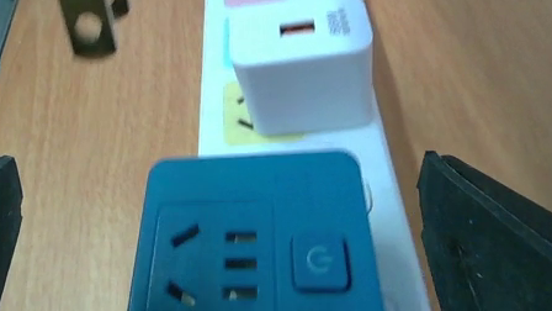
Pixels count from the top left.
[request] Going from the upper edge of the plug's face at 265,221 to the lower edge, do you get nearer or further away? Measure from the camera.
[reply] Nearer
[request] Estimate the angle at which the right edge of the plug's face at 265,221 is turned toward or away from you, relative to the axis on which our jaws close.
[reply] Toward me by 11 deg
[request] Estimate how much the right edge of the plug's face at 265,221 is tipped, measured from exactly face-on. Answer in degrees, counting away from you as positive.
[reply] -7
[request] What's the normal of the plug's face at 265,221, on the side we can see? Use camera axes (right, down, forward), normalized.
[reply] (-0.10, -0.48, -0.87)
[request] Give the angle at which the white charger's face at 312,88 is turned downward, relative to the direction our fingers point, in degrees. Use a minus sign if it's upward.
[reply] 20
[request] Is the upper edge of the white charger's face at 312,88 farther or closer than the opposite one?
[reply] Closer
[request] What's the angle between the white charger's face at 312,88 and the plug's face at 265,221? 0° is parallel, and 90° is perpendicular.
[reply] 89 deg
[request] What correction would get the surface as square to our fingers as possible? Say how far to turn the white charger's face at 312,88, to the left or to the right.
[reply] Turn it to the right by 1 deg
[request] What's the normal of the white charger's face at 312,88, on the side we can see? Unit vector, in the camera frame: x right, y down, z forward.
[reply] (0.05, 0.88, -0.46)
